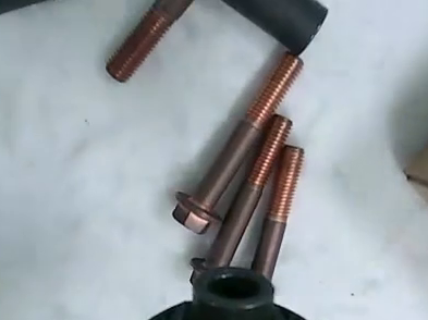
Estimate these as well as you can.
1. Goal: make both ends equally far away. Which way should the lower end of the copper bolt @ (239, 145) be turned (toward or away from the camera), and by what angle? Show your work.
Ends: lower (186, 227); upper (296, 56)
Axis, upper to lower (right, down, forward): [-0.55, 0.83, 0.07]
Result: turn it 1 deg toward the camera
